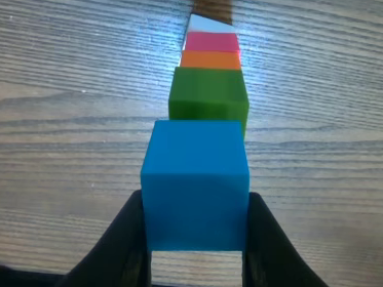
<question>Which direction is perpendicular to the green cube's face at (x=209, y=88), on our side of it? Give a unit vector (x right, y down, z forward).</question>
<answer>(-0.05, -0.77, -0.64)</answer>
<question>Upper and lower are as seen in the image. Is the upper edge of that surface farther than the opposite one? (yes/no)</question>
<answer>Yes.</answer>
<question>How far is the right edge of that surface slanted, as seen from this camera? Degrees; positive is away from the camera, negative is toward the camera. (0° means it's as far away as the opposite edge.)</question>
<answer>-2</answer>
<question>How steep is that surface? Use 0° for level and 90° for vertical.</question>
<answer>86°.</answer>
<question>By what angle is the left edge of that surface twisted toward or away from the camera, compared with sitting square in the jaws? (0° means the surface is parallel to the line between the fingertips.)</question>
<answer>Away by 3°.</answer>
